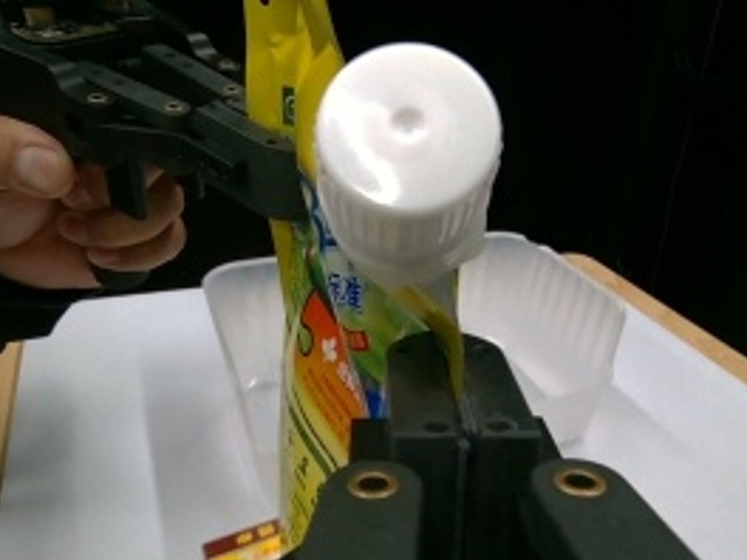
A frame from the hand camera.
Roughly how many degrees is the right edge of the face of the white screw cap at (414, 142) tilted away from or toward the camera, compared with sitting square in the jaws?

3 deg away from the camera

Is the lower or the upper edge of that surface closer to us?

the lower edge

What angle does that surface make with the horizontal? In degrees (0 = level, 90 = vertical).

44 deg

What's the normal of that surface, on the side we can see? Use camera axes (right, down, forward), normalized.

x=0.03, y=-0.29, z=-0.95

